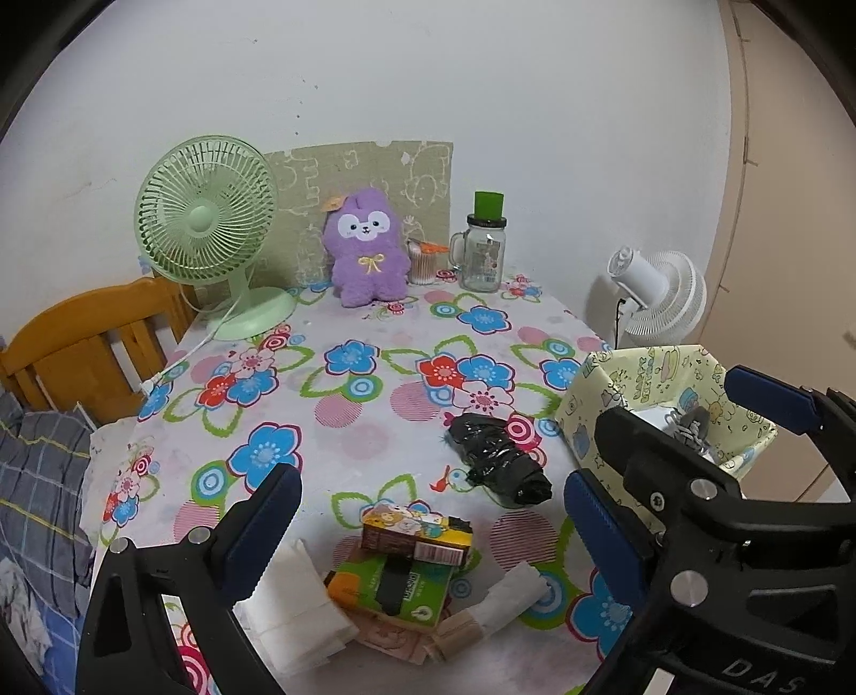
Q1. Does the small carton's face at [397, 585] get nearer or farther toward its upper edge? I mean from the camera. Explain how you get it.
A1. Normal (right, down, forward): x=0.13, y=-0.94, z=-0.33
Result: Farther

